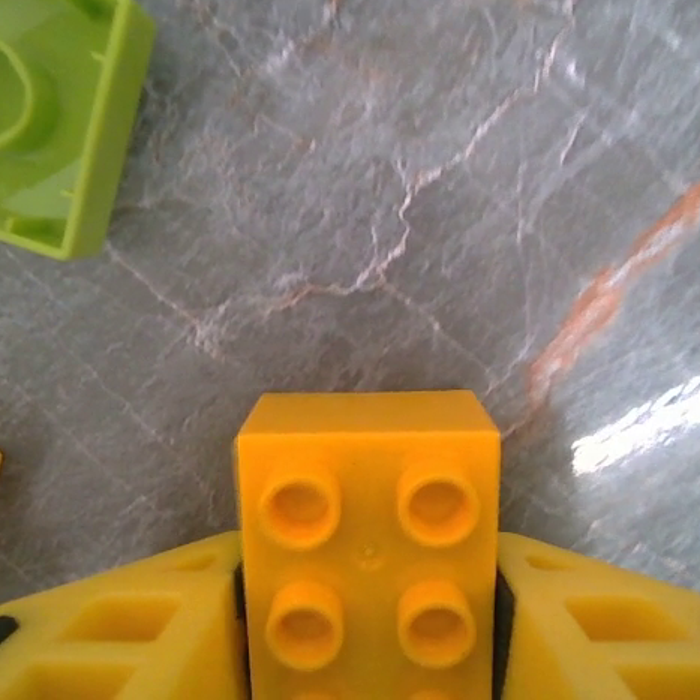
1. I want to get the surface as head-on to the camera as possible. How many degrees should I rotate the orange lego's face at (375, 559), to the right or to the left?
0 degrees
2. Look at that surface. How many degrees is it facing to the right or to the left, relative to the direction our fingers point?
0 degrees
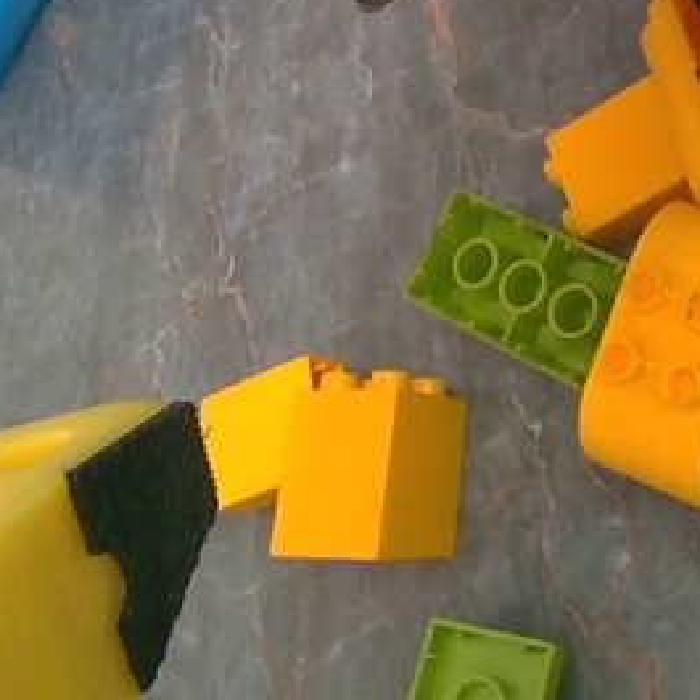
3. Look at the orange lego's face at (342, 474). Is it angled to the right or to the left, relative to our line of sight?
to the left
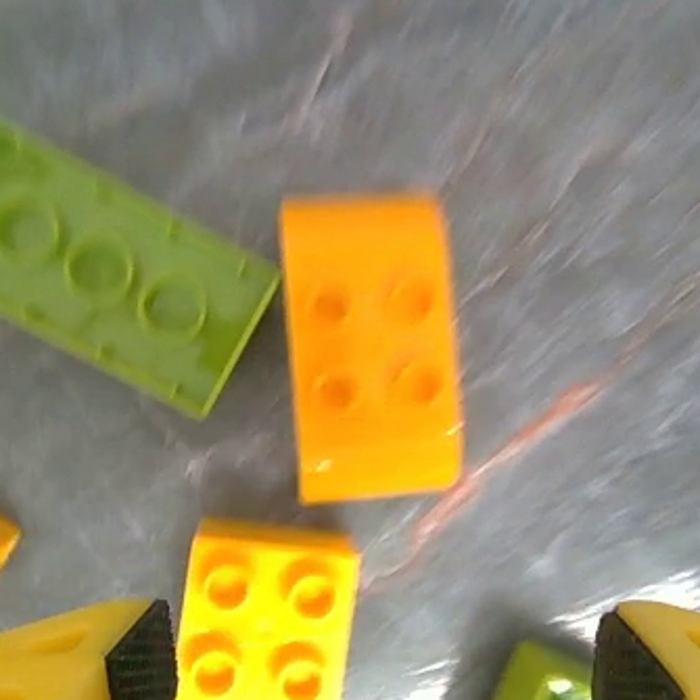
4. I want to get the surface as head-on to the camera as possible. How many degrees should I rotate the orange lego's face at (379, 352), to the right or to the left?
turn it to the left by 7 degrees
